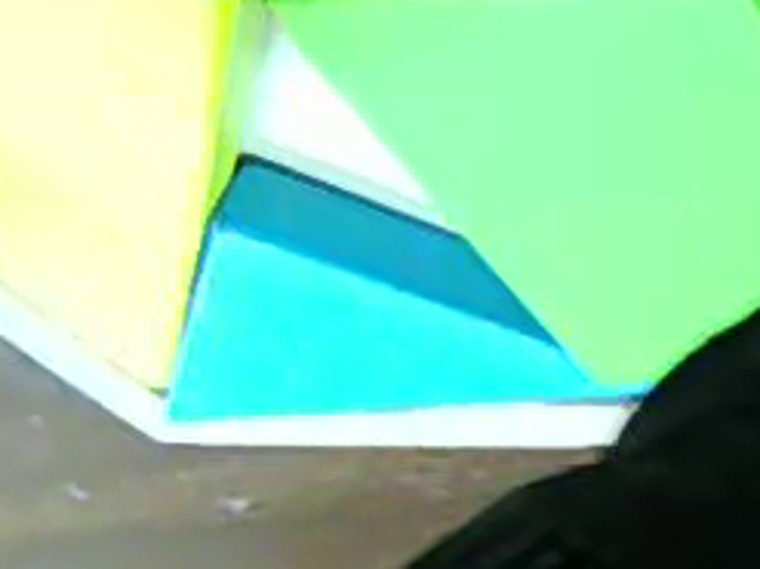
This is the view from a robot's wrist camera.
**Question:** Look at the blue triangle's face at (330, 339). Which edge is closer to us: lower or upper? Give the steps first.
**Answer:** Normal (right, down, forward): x=-0.42, y=0.79, z=-0.45
Result: The upper edge

